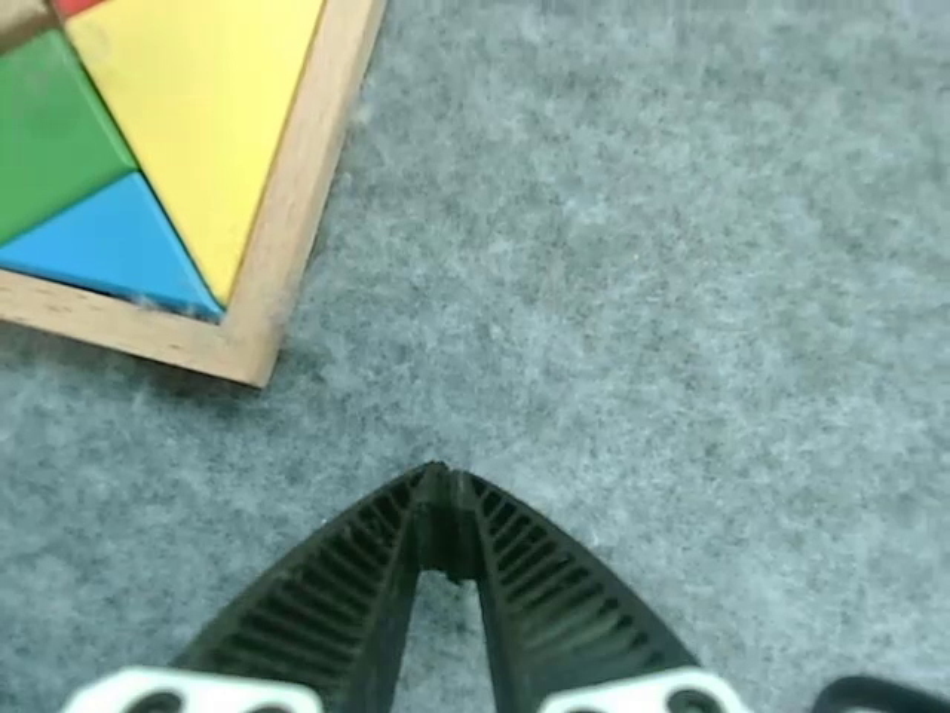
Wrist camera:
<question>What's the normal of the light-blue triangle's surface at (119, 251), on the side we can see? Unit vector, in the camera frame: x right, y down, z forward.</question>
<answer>(0.03, -0.13, -0.99)</answer>
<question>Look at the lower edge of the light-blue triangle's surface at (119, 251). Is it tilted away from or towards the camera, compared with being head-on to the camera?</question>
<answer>Towards the camera</answer>
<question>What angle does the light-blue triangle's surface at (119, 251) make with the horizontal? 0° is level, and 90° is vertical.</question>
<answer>1 degree</answer>
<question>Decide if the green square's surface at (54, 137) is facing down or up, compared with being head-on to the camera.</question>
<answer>Up</answer>
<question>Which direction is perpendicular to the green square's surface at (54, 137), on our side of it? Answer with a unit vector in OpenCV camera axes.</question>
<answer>(0.02, -0.13, -0.99)</answer>
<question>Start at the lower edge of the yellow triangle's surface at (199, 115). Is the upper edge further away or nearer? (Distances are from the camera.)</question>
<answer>Further away</answer>
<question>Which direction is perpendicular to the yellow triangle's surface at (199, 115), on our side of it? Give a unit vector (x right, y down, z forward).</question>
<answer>(0.04, -0.14, -0.99)</answer>
